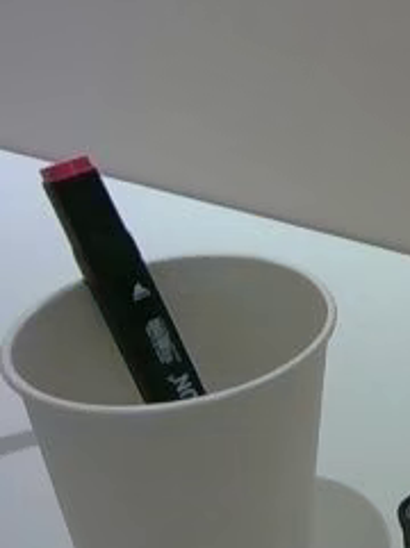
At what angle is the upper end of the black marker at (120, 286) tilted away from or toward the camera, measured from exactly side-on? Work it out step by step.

Ends: upper (63, 162); lower (176, 406)
Axis, lower to upper (right, down, forward): x=-0.39, y=-0.92, z=-0.07
Result: 3 deg toward

